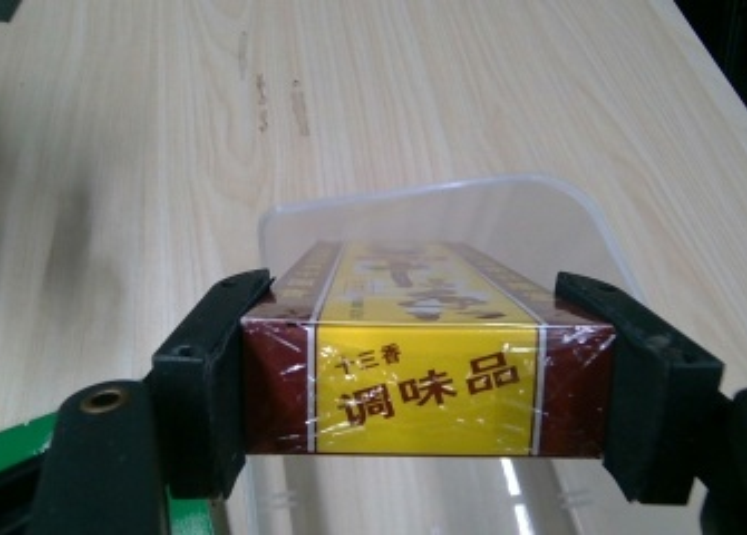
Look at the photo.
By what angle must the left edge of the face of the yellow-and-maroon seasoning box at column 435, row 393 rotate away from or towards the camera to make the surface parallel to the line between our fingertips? Turn it 1 degree away from the camera
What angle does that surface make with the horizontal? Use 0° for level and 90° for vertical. 41 degrees
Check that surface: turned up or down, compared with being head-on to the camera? Down
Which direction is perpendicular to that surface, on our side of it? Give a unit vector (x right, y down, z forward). [0.04, 0.23, -0.97]
